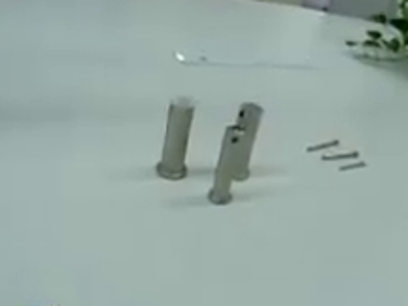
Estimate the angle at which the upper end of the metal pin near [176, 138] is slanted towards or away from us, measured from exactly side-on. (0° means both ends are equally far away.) 29° towards
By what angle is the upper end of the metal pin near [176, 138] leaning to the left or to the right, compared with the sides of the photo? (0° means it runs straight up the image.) 10° right
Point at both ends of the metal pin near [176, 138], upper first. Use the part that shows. [183, 97] and [170, 179]
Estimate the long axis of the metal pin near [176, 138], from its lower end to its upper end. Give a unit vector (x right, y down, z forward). [0.18, -0.85, -0.50]
